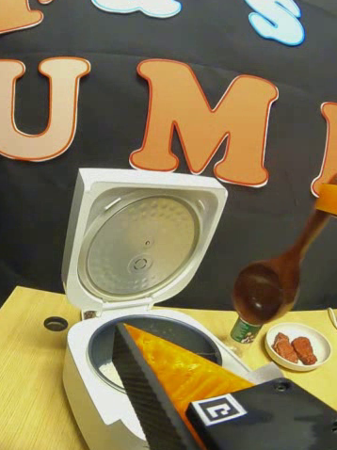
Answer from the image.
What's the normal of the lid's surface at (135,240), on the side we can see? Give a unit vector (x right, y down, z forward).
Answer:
[0.52, 0.47, -0.71]
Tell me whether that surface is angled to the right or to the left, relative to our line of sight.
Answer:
To the right.
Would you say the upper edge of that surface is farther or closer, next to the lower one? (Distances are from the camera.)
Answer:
Closer.
